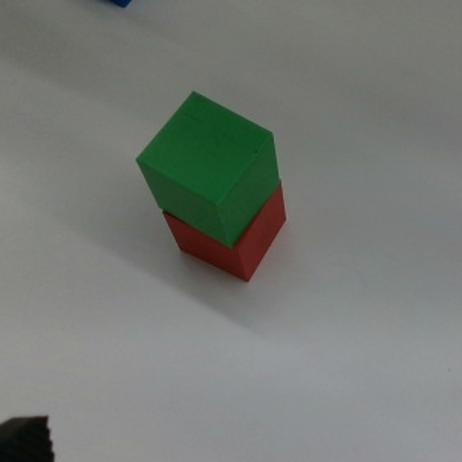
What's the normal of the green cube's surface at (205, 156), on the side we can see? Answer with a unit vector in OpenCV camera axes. [-0.10, -0.36, -0.93]
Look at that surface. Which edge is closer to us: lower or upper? lower
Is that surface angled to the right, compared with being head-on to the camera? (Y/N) N
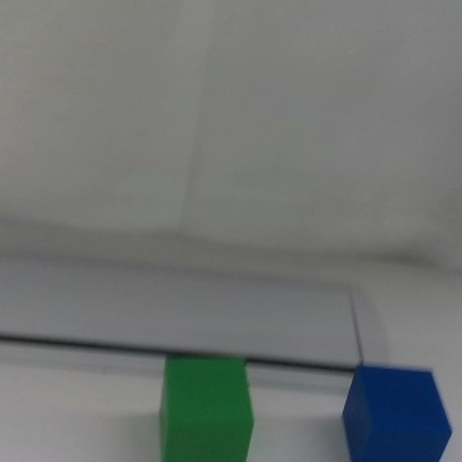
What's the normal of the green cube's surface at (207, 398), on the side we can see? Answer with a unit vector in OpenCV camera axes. [0.07, -0.86, -0.51]
